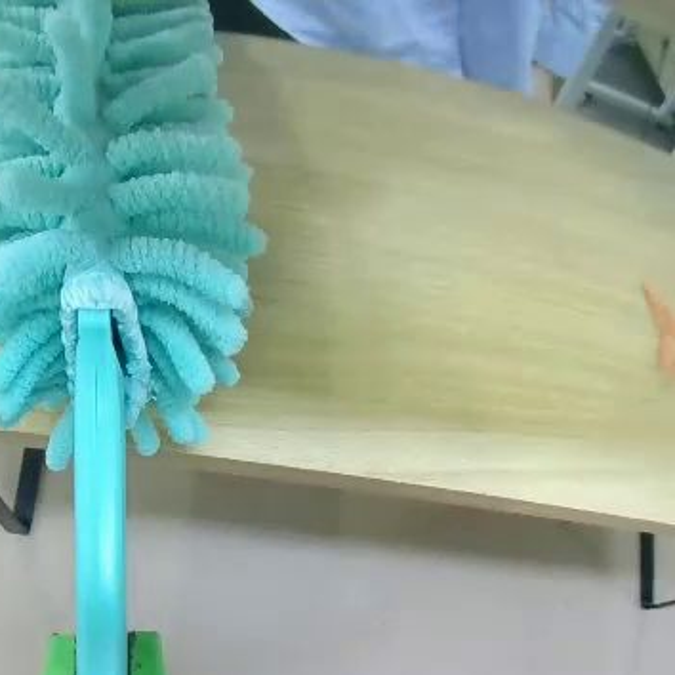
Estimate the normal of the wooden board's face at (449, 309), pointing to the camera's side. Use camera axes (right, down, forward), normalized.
(0.26, -0.46, -0.85)

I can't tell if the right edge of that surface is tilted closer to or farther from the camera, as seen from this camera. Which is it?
farther

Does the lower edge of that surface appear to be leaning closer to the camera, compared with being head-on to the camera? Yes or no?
yes

